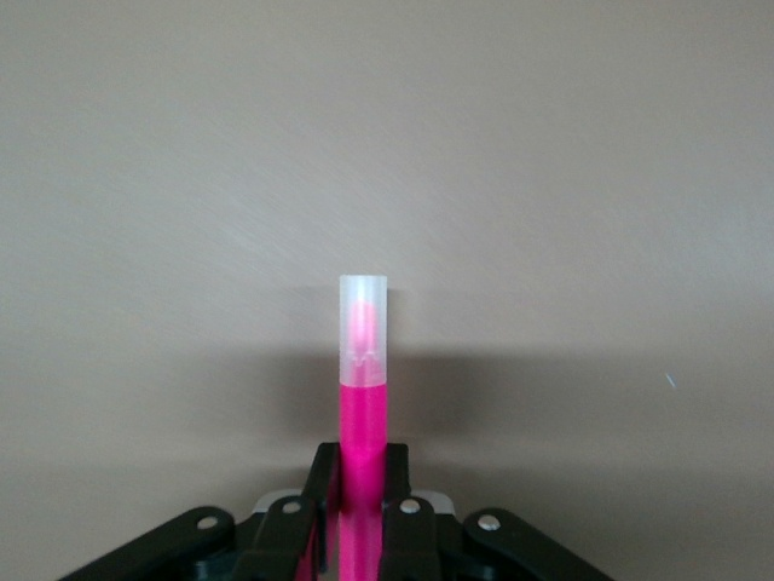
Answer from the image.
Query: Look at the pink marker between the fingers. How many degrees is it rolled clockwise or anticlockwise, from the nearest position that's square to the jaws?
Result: clockwise by 1 degree
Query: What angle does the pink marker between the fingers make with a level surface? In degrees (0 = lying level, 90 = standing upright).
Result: 2 degrees
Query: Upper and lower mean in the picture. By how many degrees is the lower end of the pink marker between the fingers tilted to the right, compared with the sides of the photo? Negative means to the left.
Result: 0
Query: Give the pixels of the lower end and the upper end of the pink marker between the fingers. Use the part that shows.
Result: (x=364, y=580) and (x=363, y=276)
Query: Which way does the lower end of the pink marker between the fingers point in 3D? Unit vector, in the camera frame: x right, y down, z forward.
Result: [0.01, 1.00, -0.06]
